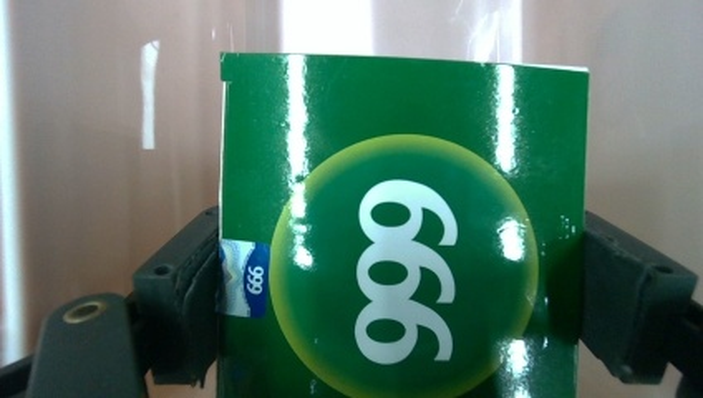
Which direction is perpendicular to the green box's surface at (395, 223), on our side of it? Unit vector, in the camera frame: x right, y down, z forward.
x=-0.01, y=0.03, z=-1.00
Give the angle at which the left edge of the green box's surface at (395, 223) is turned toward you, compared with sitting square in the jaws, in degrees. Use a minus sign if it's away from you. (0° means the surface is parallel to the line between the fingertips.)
-1
